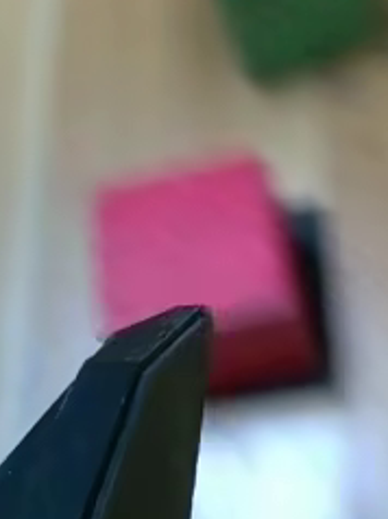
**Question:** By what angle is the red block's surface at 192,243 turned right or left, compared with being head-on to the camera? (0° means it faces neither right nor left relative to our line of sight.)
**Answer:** 15° left.

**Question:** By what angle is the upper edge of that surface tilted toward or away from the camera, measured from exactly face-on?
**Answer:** 28° away.

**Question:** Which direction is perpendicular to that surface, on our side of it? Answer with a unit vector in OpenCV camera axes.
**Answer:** [-0.22, -0.45, -0.87]

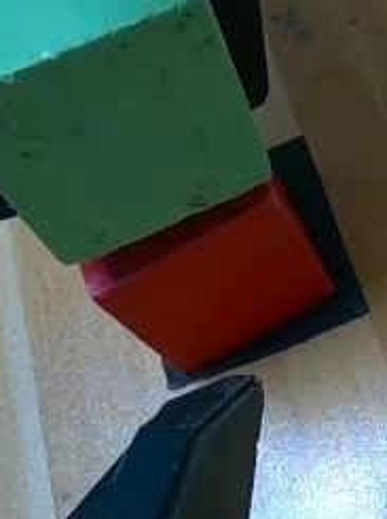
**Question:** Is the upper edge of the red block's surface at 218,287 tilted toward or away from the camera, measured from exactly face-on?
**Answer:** Toward.

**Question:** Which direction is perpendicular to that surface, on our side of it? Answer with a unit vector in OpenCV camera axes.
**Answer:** [0.28, 0.71, -0.64]

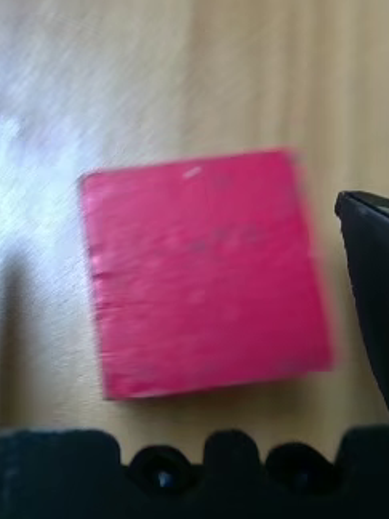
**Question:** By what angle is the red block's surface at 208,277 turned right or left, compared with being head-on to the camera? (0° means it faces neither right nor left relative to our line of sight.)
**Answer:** 9° right.

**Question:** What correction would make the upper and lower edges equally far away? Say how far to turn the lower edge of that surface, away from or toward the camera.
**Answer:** Turn it 7° away from the camera.

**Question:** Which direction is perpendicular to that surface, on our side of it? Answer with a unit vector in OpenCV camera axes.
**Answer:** [0.14, -0.15, -0.98]

